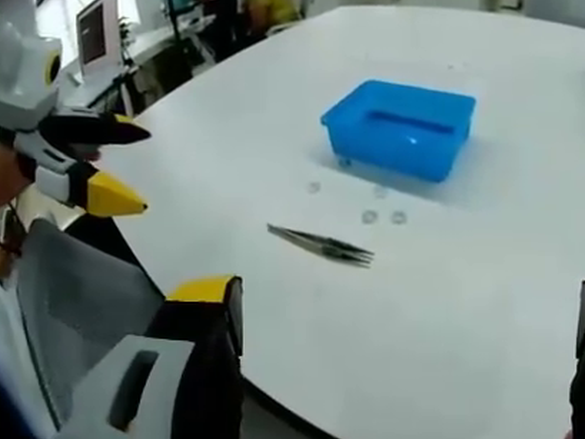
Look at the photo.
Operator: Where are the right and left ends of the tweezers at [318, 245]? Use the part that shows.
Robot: [371, 260] and [267, 227]
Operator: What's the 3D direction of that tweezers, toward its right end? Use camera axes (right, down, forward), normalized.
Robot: (0.81, 0.23, -0.54)
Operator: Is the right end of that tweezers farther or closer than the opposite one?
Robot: closer
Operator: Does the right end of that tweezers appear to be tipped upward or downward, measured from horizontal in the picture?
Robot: downward
